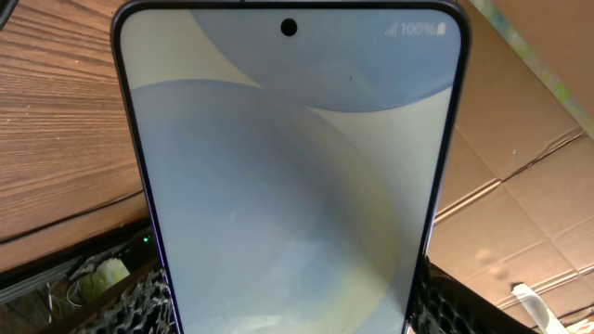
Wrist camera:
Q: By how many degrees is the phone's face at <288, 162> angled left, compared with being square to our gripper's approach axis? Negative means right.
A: 1
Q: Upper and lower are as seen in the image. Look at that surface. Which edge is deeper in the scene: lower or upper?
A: lower
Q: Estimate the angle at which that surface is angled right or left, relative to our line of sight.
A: 3 degrees left
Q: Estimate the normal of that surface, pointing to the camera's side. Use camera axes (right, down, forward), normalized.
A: (-0.02, 0.39, -0.92)
